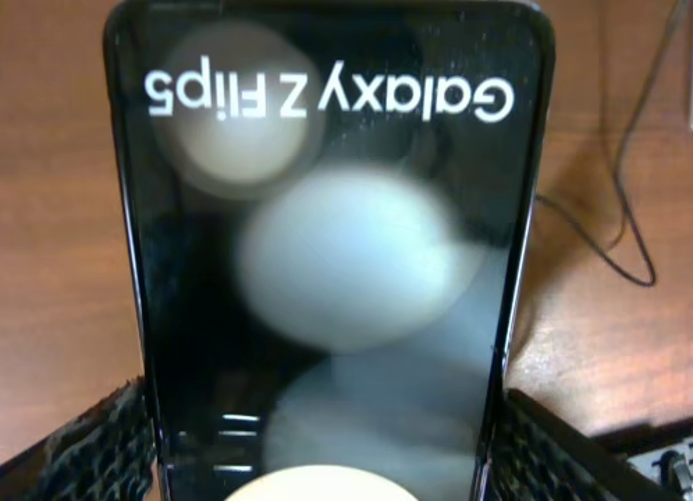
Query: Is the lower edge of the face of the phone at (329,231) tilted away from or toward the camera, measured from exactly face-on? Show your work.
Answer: Normal (right, down, forward): (0.02, 0.31, -0.95)
Result: away from the camera
